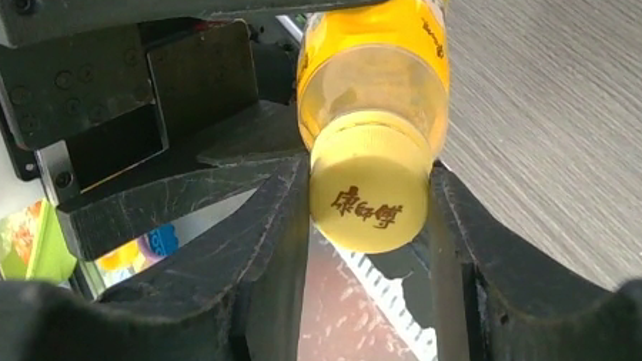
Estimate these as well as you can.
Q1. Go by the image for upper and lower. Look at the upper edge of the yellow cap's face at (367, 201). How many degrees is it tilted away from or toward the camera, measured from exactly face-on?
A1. toward by 32 degrees

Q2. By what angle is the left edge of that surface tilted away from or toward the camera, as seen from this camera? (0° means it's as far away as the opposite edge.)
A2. away by 1 degree

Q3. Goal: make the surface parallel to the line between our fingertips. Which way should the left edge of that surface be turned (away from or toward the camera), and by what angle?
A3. turn it away from the camera by 1 degree

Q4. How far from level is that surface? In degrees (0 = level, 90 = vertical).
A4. 47 degrees

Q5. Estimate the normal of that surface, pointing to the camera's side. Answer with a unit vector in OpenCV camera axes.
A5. (-0.08, 0.49, -0.87)

